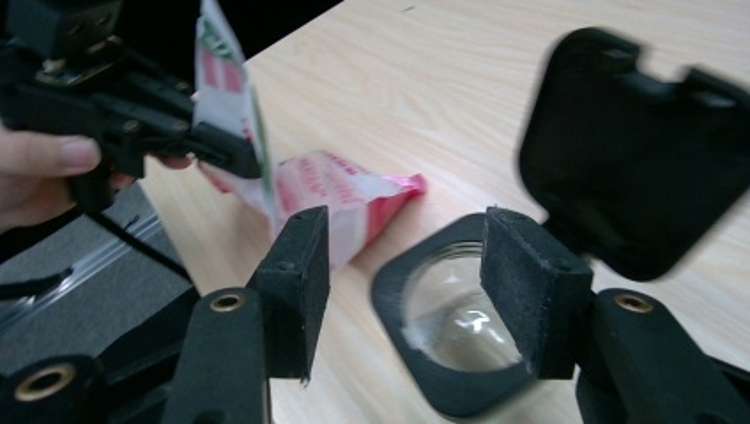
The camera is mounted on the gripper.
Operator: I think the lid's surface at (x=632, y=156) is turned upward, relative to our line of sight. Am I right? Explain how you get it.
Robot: Normal (right, down, forward): x=-0.89, y=0.36, z=-0.28
Result: no
